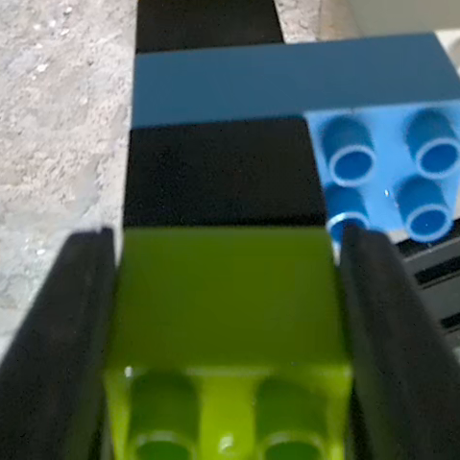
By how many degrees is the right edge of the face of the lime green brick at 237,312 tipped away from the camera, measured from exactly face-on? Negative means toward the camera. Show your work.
Normal (right, down, forward): x=0.01, y=-0.62, z=-0.79
Result: 1

